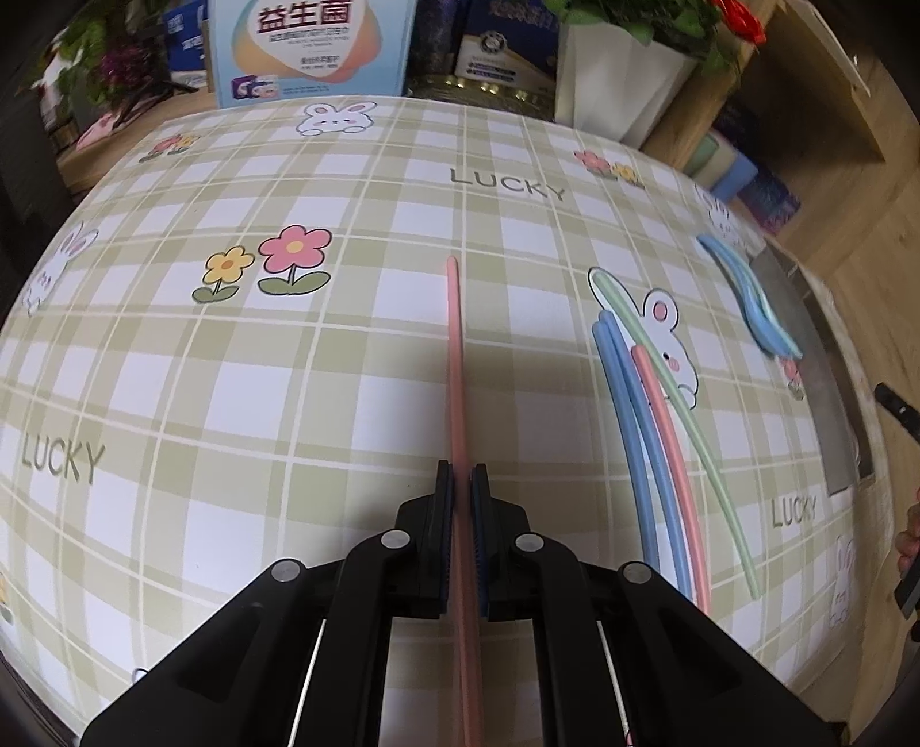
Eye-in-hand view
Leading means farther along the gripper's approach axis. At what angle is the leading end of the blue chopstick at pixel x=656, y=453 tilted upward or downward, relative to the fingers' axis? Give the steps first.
Ends: upper x=604, y=309; lower x=686, y=602
Axis, lower to upper (right, down, forward): x=-0.17, y=-0.89, z=0.42
Fingers: x=-0.02, y=-0.24, z=0.97
Result: up by 50 degrees
